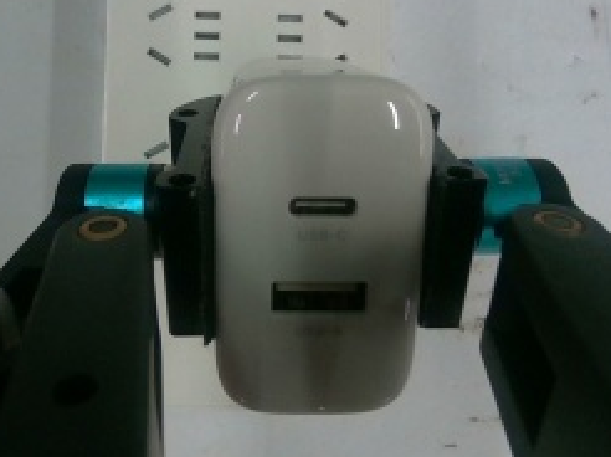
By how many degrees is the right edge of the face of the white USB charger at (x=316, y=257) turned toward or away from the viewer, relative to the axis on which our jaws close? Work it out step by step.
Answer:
Normal (right, down, forward): (0.07, 0.30, -0.95)
Line between the fingertips: (1.00, 0.00, 0.10)
Result: toward by 1°
